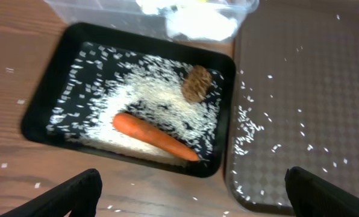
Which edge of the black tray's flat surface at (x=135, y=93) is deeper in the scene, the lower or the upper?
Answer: Upper
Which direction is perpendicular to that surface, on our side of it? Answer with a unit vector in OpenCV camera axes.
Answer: x=0.00, y=-0.28, z=-0.96
